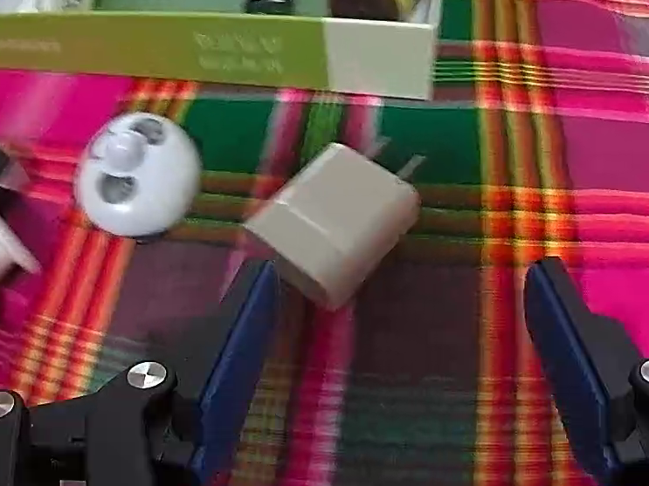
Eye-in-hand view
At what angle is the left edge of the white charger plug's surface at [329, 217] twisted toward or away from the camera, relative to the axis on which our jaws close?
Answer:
2° toward
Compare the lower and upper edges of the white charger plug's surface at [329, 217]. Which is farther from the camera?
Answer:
Upper
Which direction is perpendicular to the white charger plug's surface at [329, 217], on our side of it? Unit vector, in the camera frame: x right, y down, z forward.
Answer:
(-0.07, -0.46, -0.89)
